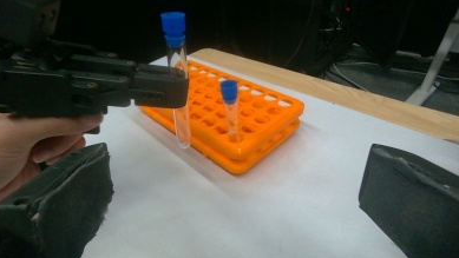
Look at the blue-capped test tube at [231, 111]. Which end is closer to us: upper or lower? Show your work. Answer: Ends: upper [228, 80]; lower [235, 142]
Axis, lower to upper (right, down, forward): x=-0.09, y=-0.74, z=-0.67
Result: The upper end.
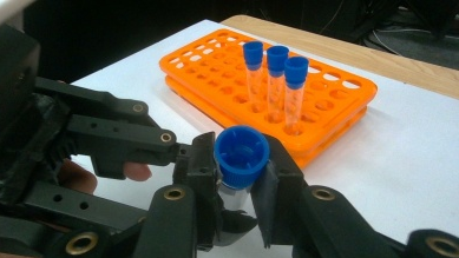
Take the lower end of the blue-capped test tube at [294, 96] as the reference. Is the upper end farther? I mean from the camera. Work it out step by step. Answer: Ends: upper [296, 57]; lower [291, 134]
Axis, lower to upper (right, down, forward): x=-0.14, y=-0.66, z=-0.74
Result: Nope.
